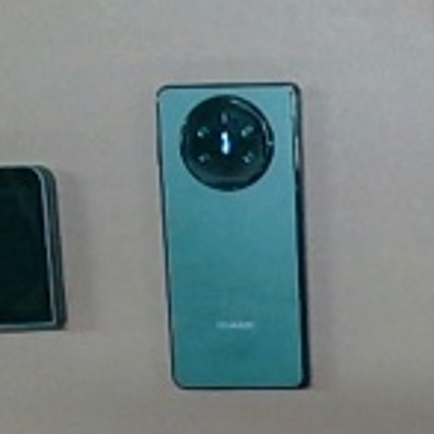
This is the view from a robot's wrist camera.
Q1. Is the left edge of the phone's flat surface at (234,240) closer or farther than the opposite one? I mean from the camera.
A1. farther

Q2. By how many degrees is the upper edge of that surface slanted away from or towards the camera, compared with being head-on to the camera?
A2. 7 degrees towards

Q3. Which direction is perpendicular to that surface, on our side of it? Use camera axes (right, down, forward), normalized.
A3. x=-0.25, y=0.10, z=-0.96

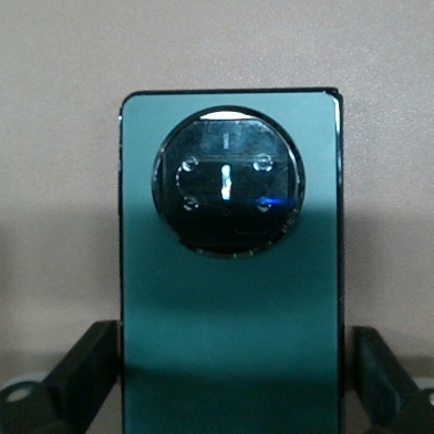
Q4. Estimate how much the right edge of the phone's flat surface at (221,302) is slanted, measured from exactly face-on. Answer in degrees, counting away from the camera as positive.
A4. -8

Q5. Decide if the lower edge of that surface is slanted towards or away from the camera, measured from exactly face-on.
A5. away

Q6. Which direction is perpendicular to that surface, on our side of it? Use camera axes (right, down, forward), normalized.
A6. x=-0.14, y=0.13, z=-0.98

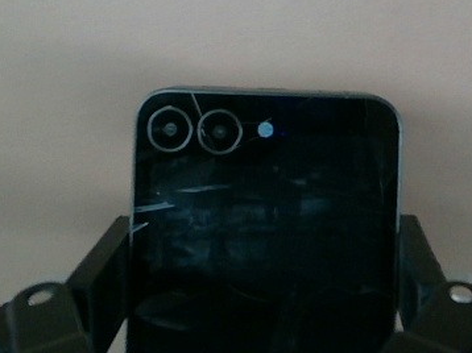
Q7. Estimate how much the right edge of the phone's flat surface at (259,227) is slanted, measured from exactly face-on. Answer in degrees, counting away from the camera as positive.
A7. -3

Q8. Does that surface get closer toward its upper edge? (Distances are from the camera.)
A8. yes

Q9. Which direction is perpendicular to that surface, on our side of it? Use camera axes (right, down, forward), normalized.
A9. x=-0.09, y=0.16, z=-0.98

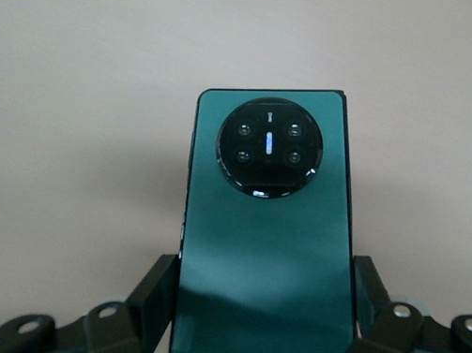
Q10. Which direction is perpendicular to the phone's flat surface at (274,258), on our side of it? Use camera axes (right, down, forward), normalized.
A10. x=-0.15, y=-0.17, z=-0.97

